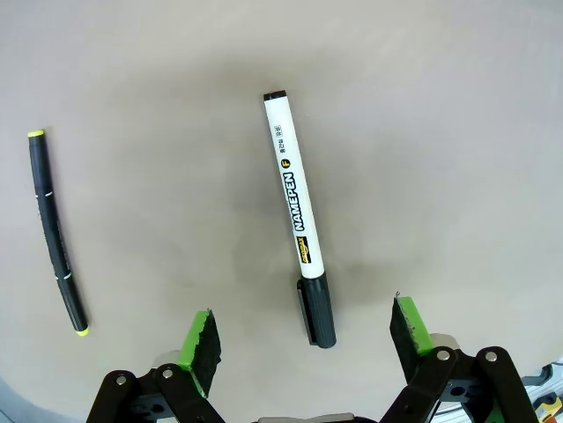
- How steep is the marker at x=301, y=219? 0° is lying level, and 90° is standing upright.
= 2°
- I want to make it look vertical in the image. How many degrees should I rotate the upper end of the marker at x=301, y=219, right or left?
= turn it 11° right
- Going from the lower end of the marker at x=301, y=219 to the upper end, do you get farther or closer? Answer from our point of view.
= closer
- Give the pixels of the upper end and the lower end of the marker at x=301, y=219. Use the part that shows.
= x=276, y=91 and x=324, y=348
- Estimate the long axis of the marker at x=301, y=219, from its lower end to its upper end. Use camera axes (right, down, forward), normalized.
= x=-0.20, y=-0.93, z=-0.32
